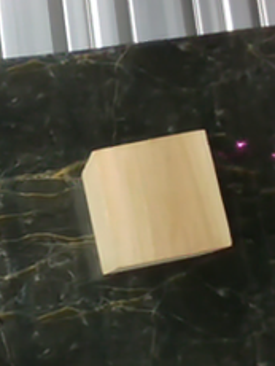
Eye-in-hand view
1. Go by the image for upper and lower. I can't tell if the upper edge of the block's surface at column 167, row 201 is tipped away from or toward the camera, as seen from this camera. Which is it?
Away.
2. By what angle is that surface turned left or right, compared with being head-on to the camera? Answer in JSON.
{"direction": "right", "degrees": 10}
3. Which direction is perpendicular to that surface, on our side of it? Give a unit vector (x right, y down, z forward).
[0.13, -0.16, -0.98]
